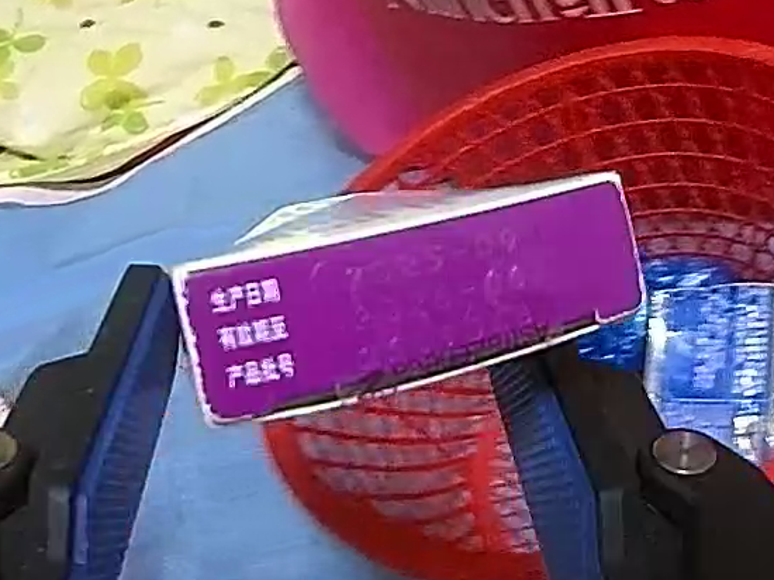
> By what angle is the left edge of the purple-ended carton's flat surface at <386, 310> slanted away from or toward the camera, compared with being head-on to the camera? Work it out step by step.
Normal (right, down, forward): [0.24, 0.01, -0.97]
Result: 14° toward
